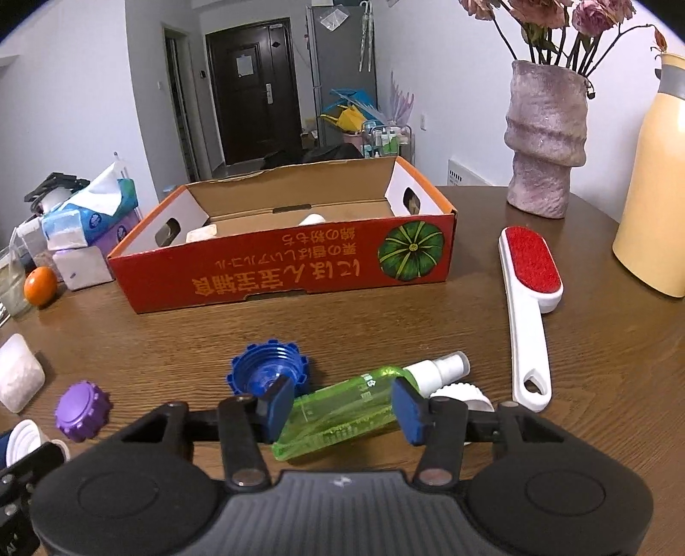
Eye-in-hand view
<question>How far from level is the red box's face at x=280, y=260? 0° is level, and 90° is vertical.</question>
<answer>87°</answer>
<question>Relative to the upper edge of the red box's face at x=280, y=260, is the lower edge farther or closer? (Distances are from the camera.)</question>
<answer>Farther</answer>
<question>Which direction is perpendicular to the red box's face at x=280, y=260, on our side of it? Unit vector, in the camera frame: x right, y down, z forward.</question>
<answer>x=0.07, y=0.59, z=-0.80</answer>
